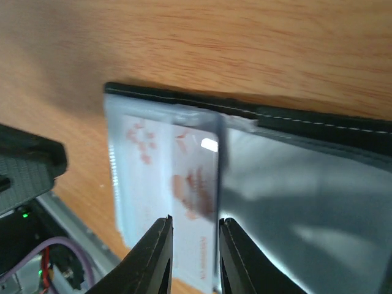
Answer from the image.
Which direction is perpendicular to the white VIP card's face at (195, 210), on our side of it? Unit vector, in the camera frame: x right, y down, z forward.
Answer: (-0.57, 0.28, -0.77)
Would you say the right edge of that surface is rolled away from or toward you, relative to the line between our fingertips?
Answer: Toward me.
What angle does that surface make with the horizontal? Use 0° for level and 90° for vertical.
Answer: 4°.
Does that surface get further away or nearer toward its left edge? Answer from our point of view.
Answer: Further away.
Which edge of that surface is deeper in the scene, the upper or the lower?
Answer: The lower edge.
